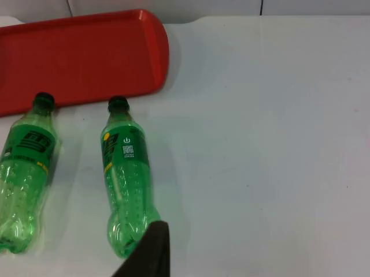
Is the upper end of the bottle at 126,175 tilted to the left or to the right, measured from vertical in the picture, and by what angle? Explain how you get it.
Ends: upper 118,96; lower 133,256
Result: to the left by 5°
